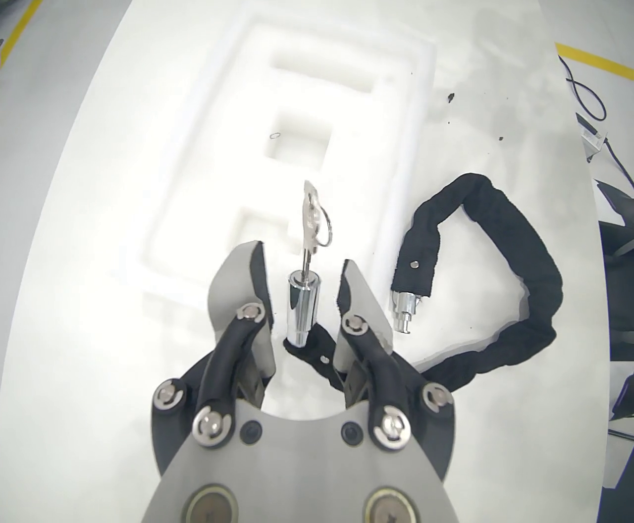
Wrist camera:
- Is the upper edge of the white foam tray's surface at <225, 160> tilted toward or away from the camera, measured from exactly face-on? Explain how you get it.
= Normal (right, down, forward): [0.09, -0.20, -0.98]
Result: Away
